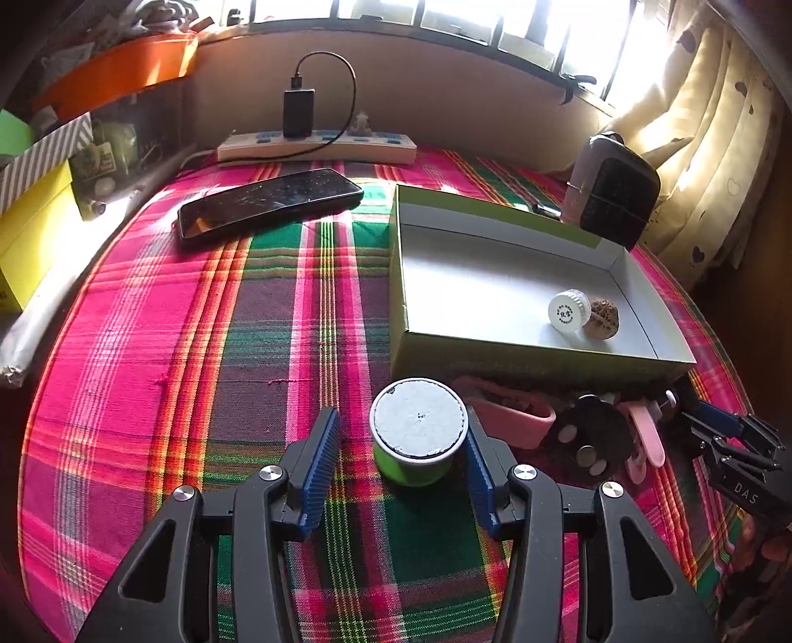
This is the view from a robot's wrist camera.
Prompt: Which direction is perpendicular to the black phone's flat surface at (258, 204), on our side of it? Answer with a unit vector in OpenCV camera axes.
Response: (0.16, -0.67, -0.73)

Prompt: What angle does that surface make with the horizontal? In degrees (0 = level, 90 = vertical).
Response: 0°

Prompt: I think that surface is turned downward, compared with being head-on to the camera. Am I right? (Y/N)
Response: N

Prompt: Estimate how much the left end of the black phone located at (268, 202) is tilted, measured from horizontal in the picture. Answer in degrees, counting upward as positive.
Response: -14

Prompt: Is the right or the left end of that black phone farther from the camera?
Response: the right end

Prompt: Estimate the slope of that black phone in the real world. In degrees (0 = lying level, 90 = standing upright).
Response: 0°

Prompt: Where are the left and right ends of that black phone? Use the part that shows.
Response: (177, 230) and (362, 184)

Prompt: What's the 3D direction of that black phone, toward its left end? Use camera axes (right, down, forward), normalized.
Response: (-0.80, 0.34, -0.49)

